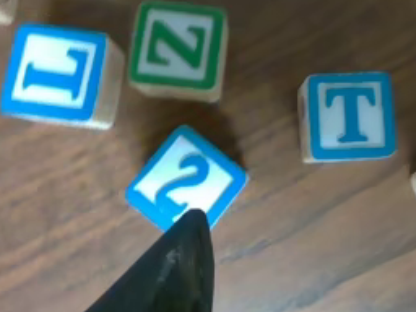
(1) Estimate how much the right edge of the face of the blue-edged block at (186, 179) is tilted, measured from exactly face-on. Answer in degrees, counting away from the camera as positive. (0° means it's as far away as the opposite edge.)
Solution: -6
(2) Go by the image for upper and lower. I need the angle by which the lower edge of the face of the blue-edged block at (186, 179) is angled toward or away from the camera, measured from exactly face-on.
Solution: 0°.
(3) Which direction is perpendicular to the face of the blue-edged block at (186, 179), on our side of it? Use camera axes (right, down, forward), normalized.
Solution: (-0.07, -0.04, -1.00)
